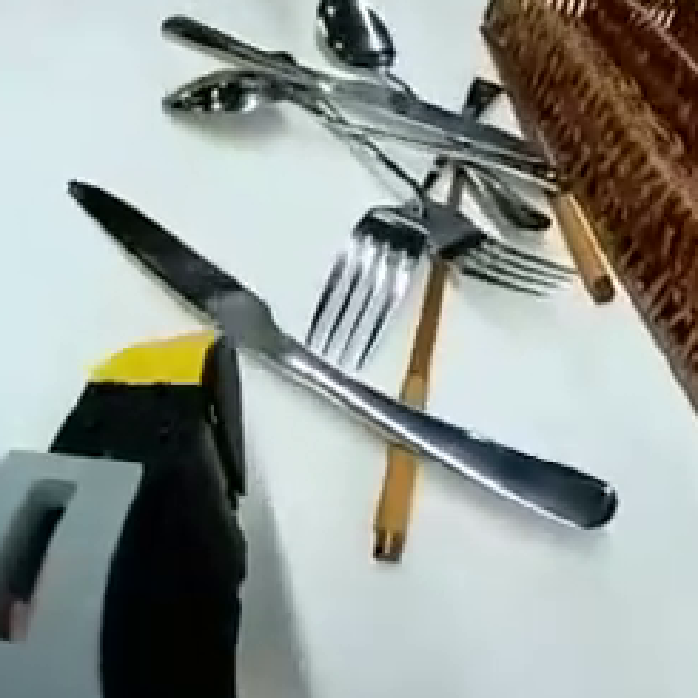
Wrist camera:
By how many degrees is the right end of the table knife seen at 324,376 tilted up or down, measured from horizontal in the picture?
down by 33°

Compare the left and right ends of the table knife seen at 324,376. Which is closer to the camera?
the right end

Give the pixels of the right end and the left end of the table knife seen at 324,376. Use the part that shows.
611,517 and 76,175

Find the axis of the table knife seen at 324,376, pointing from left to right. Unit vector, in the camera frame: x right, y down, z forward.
x=0.81, y=0.48, z=-0.32

